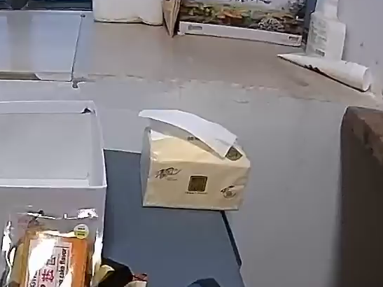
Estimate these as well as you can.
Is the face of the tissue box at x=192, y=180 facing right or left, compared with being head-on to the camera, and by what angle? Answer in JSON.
{"direction": "right", "degrees": 11}
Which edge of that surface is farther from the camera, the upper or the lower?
the lower edge
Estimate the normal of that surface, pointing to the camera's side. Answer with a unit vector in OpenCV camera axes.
(0.17, 0.46, -0.87)
